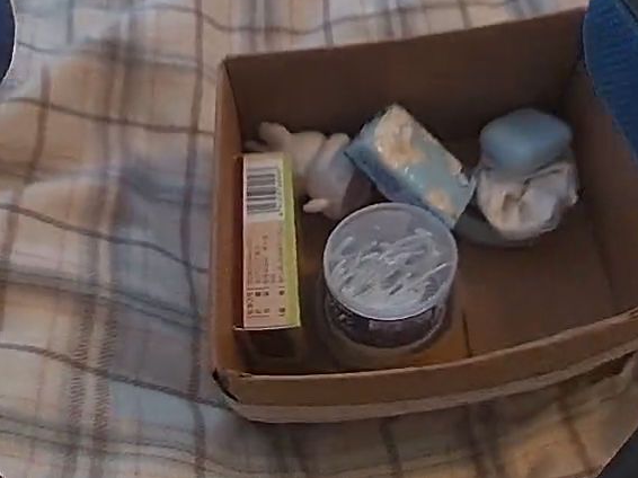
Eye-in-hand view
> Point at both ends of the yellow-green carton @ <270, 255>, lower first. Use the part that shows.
<273, 356> and <268, 152>
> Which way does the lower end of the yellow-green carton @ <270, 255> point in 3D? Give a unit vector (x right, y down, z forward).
(0.06, 0.89, -0.44)
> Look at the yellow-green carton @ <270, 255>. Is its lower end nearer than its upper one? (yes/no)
yes
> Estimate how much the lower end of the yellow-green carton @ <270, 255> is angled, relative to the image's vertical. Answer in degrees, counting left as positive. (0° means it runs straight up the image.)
-1
